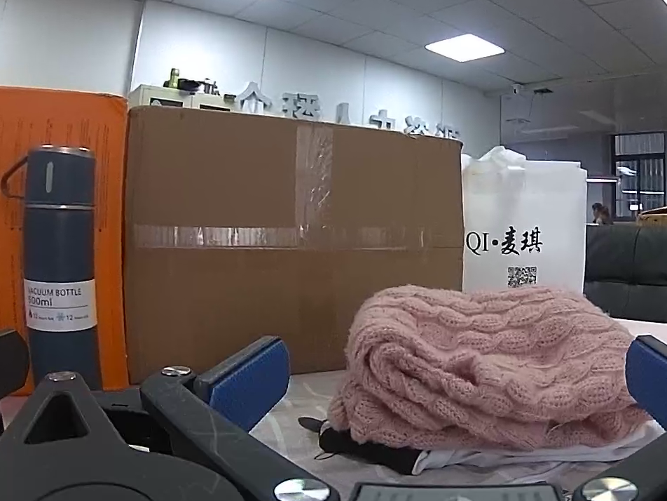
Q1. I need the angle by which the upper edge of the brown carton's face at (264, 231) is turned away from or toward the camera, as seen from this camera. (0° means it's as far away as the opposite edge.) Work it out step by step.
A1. Normal (right, down, forward): x=0.42, y=0.05, z=-0.91
Result: 2° toward the camera.

